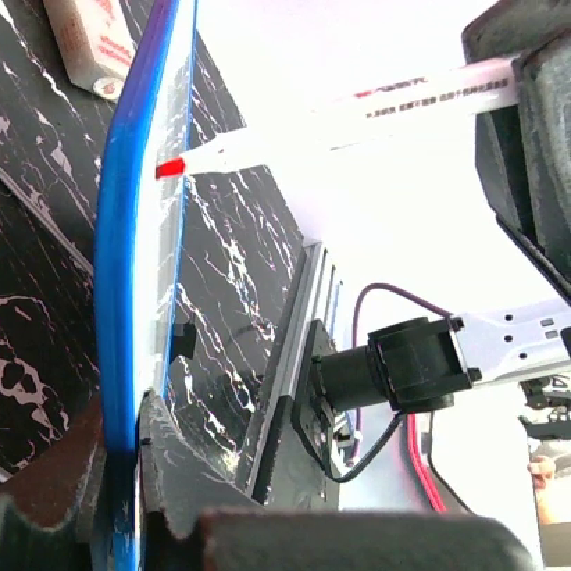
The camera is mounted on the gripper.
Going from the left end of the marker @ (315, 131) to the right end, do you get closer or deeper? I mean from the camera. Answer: deeper
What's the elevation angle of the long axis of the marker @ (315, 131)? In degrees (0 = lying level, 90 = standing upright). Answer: 58 degrees
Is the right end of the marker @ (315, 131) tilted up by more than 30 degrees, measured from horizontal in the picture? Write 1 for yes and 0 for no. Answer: 0
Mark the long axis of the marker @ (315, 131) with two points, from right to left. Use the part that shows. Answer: (517, 74) and (155, 175)
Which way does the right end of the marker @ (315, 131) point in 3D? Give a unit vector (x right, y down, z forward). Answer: [0.94, -0.25, 0.24]
